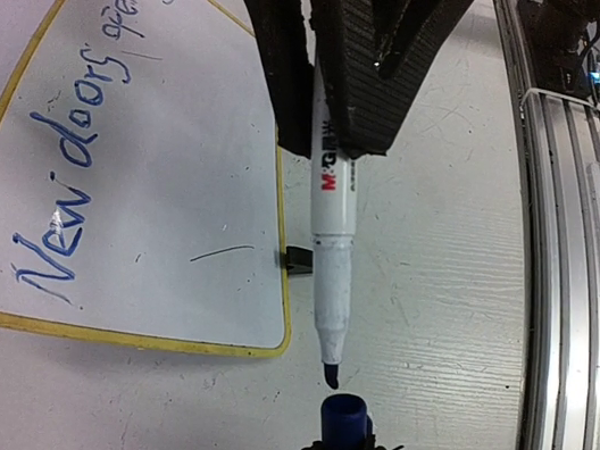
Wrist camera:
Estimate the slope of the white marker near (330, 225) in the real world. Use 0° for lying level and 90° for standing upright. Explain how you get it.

Ends: lower (337, 387); upper (324, 62)
Axis, upper to lower (right, down, forward): (0.05, 0.99, 0.09)
Up: (-0.10, -0.44, -0.89)
Result: 32°

